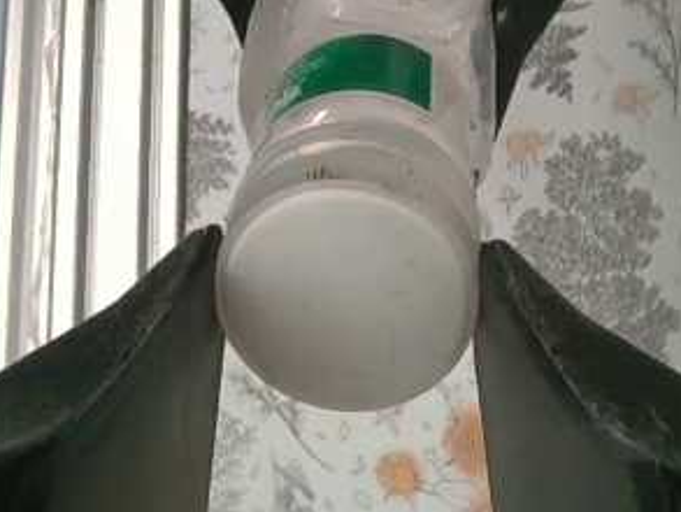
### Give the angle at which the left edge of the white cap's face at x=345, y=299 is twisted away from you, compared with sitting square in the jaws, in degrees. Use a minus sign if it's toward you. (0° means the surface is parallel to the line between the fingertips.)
3

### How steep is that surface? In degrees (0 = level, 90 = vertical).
33 deg

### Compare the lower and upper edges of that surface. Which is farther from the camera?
Lower

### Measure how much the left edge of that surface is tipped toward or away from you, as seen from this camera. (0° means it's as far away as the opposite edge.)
5 deg away

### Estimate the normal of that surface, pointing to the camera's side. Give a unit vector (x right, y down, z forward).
(-0.08, 0.47, -0.88)

